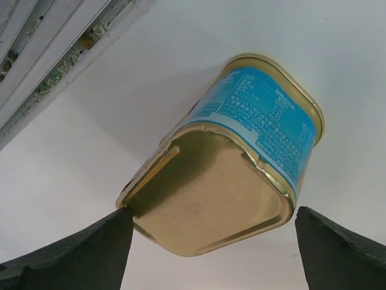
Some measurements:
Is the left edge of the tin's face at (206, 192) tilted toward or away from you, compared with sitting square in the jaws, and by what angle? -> away from me by 20 degrees
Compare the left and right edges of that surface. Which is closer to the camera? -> the right edge
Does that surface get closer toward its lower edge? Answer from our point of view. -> no
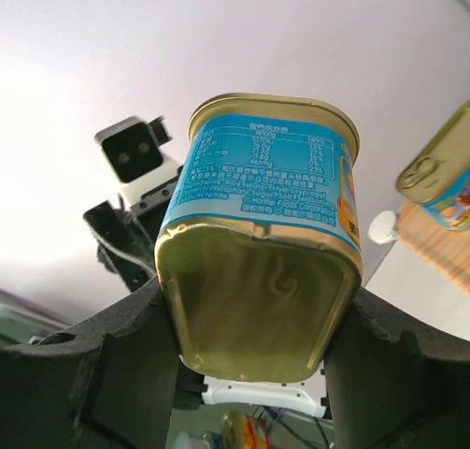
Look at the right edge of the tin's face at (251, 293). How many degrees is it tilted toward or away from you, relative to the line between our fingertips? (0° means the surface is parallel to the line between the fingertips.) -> toward me by 6 degrees
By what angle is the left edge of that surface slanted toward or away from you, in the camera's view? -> away from me by 10 degrees
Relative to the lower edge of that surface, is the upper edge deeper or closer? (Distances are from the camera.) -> closer
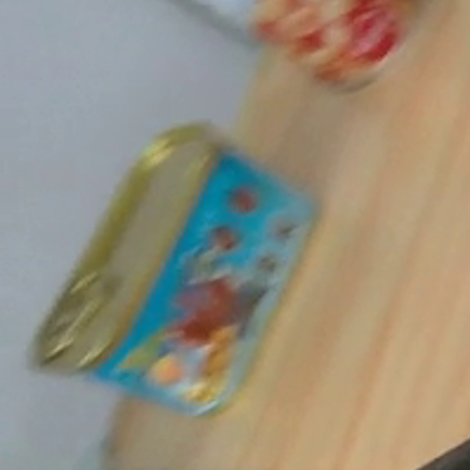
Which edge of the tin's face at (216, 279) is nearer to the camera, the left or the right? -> the left edge
